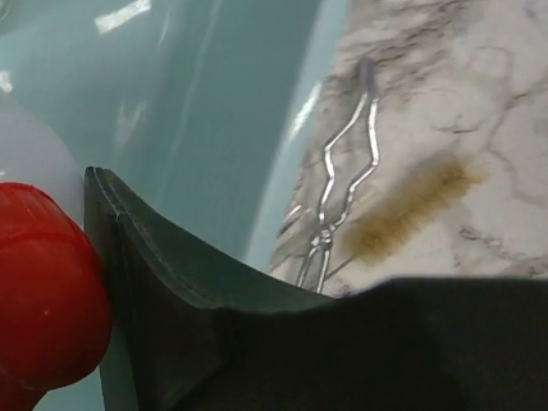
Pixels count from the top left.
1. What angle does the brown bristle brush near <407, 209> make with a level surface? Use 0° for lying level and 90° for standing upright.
1°
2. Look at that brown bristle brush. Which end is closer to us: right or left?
left
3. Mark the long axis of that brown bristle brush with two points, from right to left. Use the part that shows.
<466, 158> and <353, 257>
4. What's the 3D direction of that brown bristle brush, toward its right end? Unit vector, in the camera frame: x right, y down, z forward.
[0.71, -0.68, 0.21]
